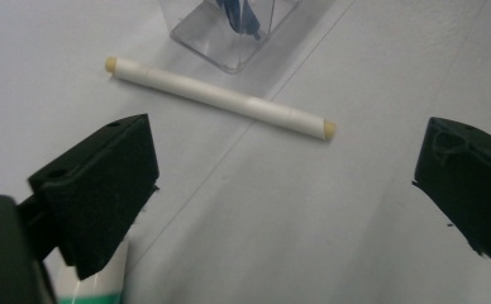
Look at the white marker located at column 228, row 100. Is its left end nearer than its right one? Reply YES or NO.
NO
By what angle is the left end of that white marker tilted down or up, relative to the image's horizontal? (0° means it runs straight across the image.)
17° up.
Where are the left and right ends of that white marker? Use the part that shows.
column 105, row 62 and column 334, row 132
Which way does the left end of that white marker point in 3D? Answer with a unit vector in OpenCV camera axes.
[-0.95, -0.30, 0.12]
